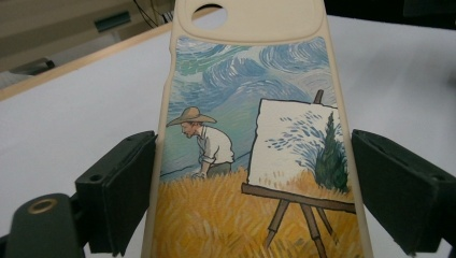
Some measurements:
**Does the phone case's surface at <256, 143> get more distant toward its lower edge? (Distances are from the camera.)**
No.

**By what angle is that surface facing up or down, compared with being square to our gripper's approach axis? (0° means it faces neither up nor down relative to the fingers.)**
38 degrees up.

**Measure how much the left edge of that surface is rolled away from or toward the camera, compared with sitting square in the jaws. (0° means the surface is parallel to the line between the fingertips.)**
2 degrees away.

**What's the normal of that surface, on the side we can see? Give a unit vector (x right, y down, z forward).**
(-0.03, -0.36, -0.93)

